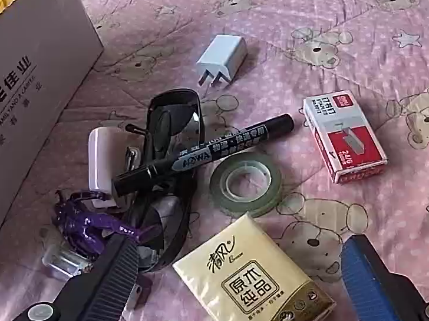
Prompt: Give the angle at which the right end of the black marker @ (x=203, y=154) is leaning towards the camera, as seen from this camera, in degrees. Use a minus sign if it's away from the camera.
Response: -14

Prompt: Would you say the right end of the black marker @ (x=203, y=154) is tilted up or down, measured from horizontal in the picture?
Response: Up.

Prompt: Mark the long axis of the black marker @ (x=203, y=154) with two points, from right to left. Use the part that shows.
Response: (x=293, y=120) and (x=113, y=188)

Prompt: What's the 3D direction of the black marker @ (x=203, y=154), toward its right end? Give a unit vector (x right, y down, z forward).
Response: [0.90, -0.35, 0.25]

